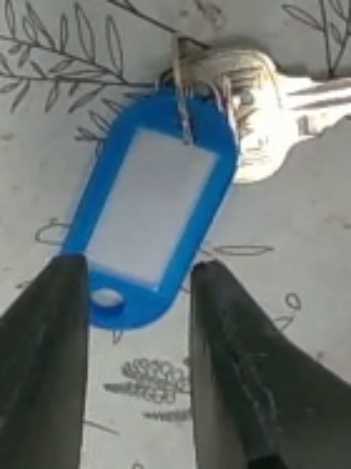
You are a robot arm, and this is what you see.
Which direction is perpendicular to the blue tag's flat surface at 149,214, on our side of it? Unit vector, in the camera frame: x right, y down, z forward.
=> x=-0.05, y=0.49, z=-0.87
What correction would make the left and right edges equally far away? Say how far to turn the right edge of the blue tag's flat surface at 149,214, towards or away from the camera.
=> turn it 5° away from the camera
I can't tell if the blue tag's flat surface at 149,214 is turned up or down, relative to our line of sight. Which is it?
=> down
